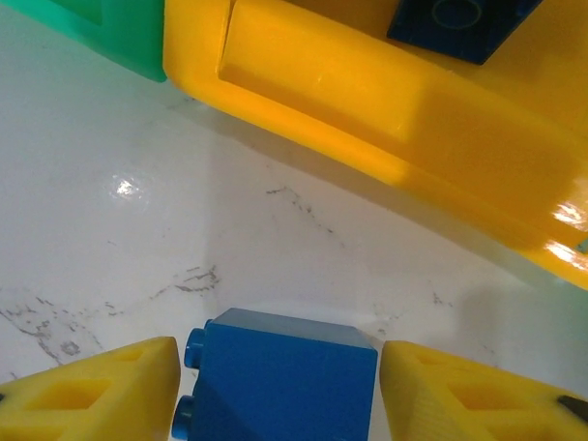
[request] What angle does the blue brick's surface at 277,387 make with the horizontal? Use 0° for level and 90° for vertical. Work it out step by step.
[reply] Normal (right, down, forward): (0.02, -0.13, -0.99)
Up: (0.00, -0.12, -0.99)
Result: 1 degree
